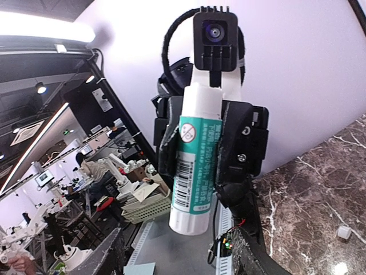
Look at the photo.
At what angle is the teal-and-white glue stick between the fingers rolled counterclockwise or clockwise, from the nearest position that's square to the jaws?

clockwise by 5°

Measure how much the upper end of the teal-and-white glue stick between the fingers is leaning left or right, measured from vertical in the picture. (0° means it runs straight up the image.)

right by 5°

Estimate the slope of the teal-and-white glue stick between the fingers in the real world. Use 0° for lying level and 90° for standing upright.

53°

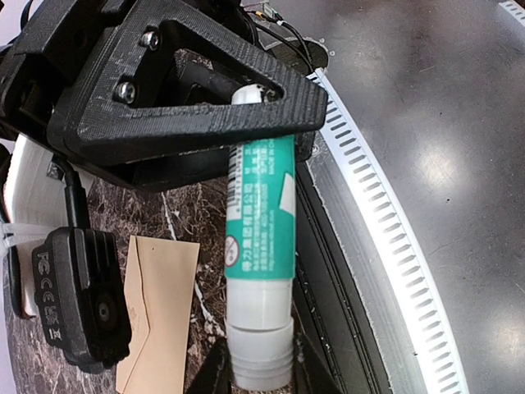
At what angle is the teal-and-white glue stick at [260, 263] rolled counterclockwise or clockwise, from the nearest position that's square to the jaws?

clockwise by 2°

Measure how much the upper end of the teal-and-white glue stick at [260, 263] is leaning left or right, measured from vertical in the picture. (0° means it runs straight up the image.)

right by 1°

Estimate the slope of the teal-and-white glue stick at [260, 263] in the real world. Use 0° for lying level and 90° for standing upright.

7°

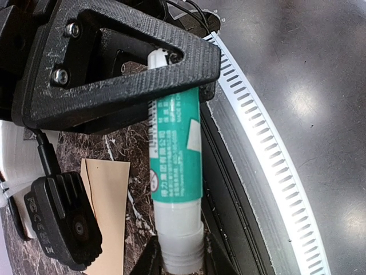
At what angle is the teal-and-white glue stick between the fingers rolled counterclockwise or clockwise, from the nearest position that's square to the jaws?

counterclockwise by 3°

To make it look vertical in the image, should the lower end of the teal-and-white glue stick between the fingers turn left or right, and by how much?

turn it left by 4°

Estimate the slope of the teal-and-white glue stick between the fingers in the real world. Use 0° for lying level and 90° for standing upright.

15°

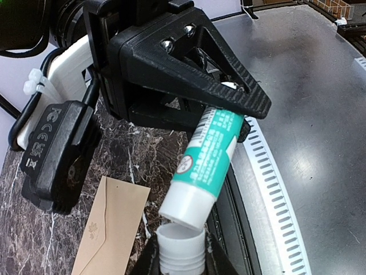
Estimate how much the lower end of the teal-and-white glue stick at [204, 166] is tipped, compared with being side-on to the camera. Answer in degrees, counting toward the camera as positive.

20

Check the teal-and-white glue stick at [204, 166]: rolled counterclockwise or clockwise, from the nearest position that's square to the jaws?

clockwise

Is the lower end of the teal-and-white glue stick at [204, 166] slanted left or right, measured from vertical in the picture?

left

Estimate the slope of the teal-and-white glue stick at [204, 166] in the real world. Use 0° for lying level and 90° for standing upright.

1°

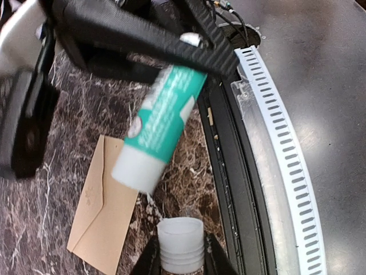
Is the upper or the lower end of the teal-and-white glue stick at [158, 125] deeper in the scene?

upper

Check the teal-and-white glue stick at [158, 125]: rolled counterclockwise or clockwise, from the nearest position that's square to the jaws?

clockwise

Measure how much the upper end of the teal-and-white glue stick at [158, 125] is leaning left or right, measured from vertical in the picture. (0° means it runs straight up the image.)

right by 26°

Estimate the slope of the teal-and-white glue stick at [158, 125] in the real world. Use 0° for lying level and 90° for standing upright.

3°

